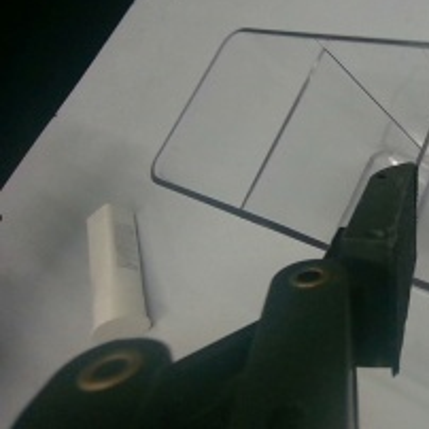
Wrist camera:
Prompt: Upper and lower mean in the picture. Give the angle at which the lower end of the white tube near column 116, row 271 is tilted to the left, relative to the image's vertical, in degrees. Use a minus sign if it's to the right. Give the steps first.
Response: Ends: lower column 123, row 338; upper column 108, row 204
Result: -6

